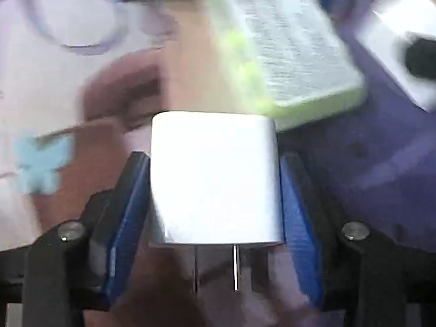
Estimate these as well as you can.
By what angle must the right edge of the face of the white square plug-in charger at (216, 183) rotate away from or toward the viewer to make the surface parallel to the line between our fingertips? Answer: turn it toward the viewer by 6°
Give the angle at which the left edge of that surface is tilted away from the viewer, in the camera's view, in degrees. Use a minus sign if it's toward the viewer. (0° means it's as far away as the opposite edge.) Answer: -7
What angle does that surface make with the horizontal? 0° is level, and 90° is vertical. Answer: 3°
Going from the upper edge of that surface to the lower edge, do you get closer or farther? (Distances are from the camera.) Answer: closer
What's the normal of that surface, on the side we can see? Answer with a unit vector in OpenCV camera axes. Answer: [0.12, -0.26, -0.96]
